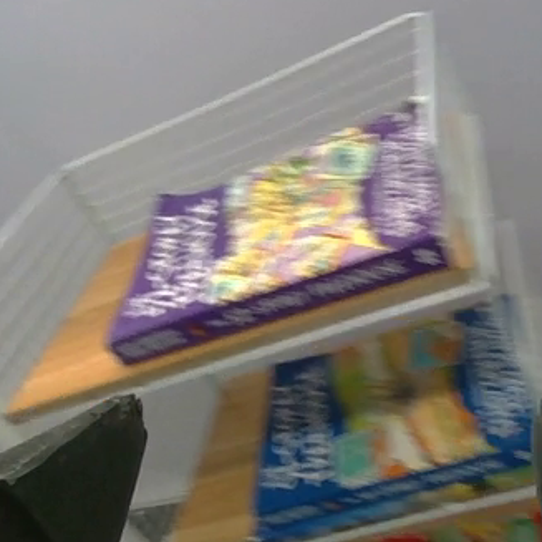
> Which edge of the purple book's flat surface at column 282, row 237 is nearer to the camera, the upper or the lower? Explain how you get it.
Normal (right, down, forward): (-0.47, -0.73, -0.49)
Result: lower
